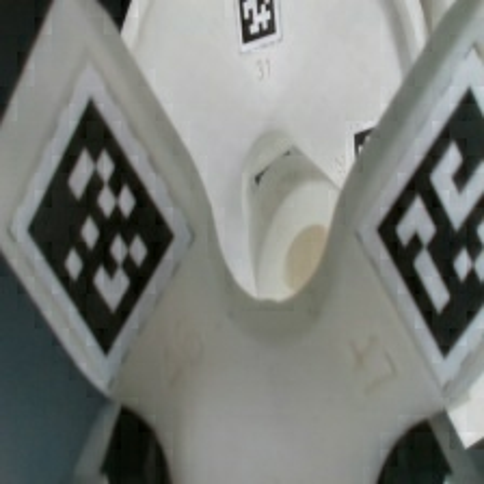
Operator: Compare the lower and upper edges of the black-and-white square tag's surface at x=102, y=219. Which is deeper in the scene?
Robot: The lower edge
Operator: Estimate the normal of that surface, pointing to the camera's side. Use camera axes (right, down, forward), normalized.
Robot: [0.00, 0.33, -0.94]
